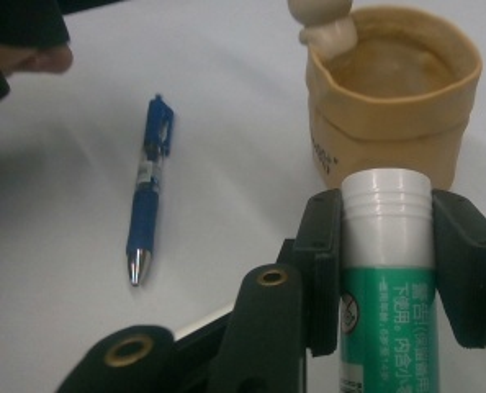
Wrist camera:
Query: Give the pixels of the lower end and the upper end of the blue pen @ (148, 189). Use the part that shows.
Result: (133, 285) and (163, 96)
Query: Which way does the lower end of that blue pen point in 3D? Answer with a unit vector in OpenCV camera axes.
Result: [0.06, 0.73, -0.68]
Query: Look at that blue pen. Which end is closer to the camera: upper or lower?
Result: lower
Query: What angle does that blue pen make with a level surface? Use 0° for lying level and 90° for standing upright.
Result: 2°
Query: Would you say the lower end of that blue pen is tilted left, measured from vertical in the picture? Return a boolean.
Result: true
